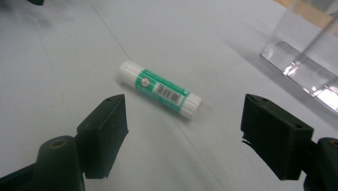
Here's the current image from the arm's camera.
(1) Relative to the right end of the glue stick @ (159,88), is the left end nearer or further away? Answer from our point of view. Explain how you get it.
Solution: Ends: left (120,67); right (197,109)
Axis, right to left (right, down, forward): (-0.85, -0.46, 0.26)
Result: further away
